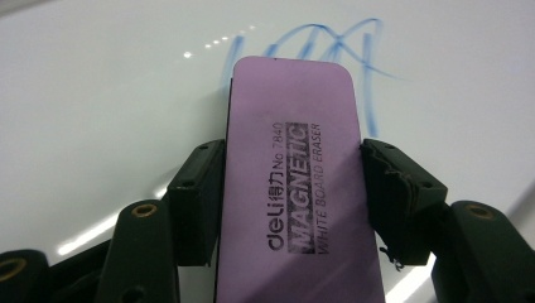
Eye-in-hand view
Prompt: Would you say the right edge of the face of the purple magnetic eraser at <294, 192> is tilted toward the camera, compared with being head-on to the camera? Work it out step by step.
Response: Normal (right, down, forward): [0.10, -0.41, -0.91]
Result: no

